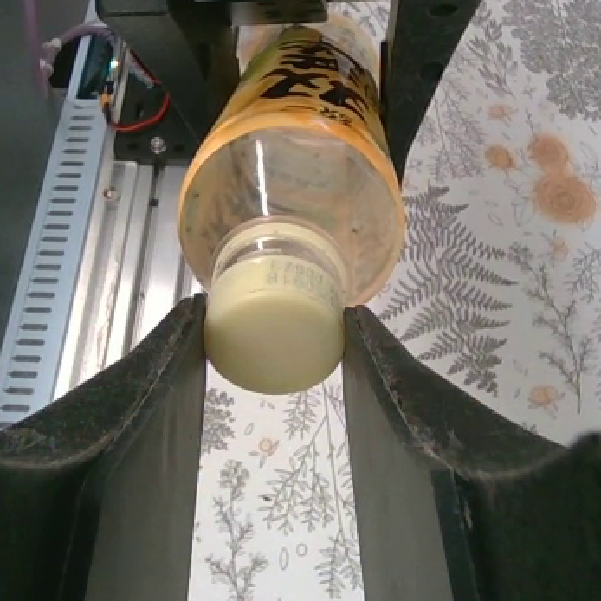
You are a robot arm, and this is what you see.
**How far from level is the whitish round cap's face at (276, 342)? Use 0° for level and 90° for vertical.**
57°

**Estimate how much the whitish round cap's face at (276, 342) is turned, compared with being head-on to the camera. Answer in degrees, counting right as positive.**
1

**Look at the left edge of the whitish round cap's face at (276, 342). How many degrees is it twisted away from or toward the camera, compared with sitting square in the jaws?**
toward the camera by 2°

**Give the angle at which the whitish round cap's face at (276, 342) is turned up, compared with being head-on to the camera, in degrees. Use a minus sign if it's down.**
-37

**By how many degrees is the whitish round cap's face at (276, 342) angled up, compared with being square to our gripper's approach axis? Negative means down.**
22

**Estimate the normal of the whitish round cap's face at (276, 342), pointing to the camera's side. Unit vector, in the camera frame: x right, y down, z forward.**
(0.05, 0.56, -0.83)

